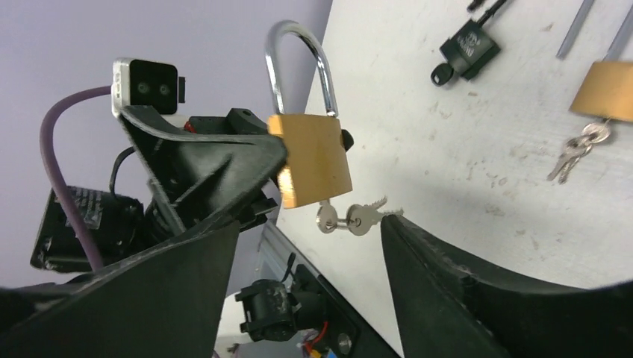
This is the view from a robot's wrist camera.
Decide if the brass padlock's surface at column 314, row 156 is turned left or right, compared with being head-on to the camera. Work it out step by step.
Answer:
Normal (right, down, forward): (0.76, -0.13, -0.64)
Result: right
